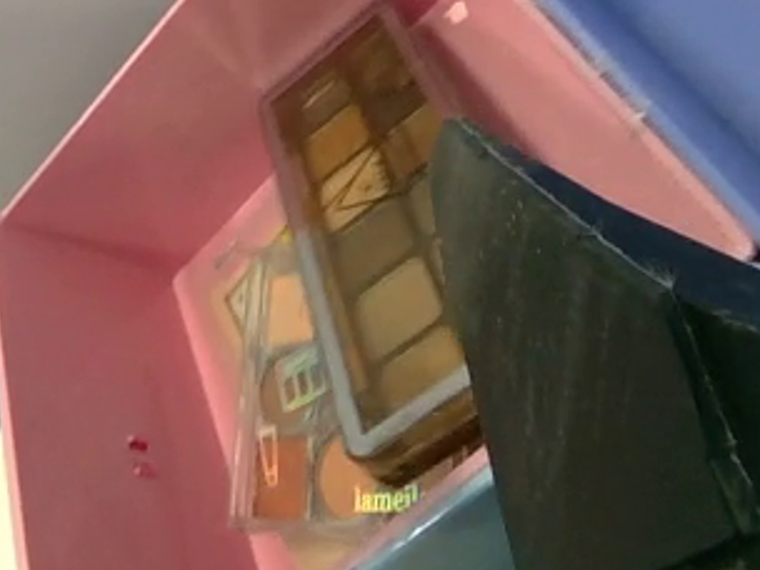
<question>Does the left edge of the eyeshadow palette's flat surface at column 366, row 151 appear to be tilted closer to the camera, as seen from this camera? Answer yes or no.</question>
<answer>No.</answer>
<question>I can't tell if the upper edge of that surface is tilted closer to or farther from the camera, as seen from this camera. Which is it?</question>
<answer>Farther.</answer>
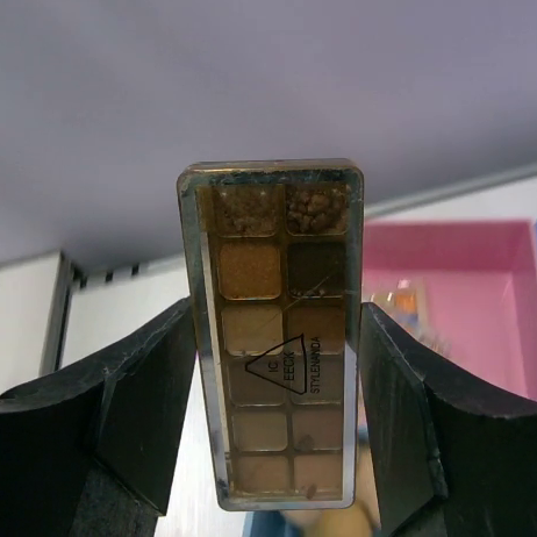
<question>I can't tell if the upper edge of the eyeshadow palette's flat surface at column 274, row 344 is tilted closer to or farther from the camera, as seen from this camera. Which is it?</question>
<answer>Closer.</answer>
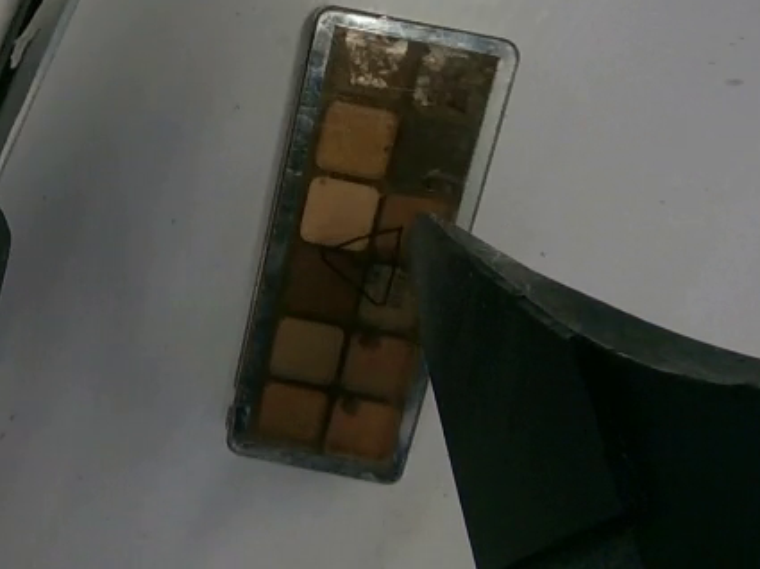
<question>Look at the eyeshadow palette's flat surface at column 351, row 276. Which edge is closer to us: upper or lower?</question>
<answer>Upper.</answer>
